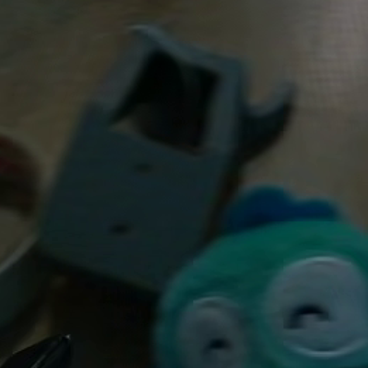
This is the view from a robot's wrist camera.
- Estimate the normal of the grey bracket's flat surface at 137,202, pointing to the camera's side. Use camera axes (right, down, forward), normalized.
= [-0.02, -0.51, -0.86]
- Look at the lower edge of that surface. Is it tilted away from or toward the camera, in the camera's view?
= Toward the camera
